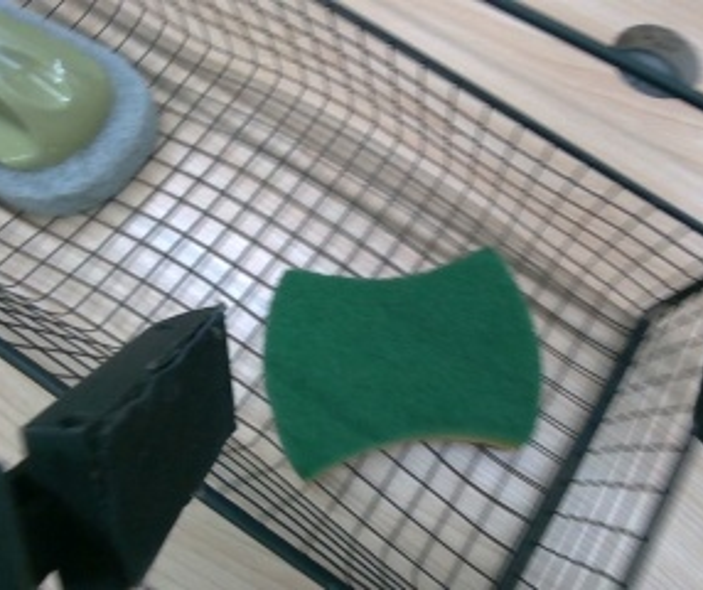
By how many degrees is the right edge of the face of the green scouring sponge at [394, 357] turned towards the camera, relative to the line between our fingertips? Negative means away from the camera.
-4
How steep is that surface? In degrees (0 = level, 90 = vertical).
5 degrees.
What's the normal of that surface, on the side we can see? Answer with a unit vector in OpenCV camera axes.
x=-0.05, y=-0.24, z=-0.97
